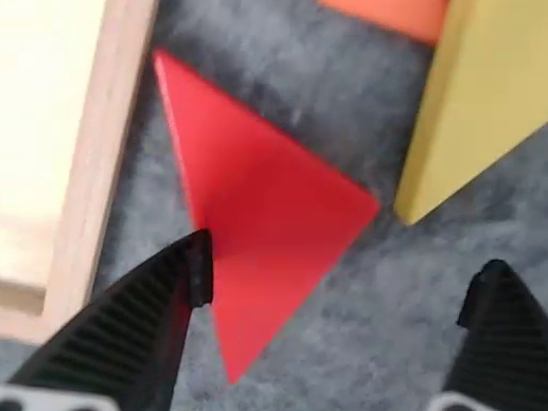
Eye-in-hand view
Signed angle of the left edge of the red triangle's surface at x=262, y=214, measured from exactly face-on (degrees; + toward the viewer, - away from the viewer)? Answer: 2
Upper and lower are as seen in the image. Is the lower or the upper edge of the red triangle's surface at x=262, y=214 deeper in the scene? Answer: lower
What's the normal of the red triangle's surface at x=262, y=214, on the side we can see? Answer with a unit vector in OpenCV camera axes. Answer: (0.05, 0.43, -0.90)
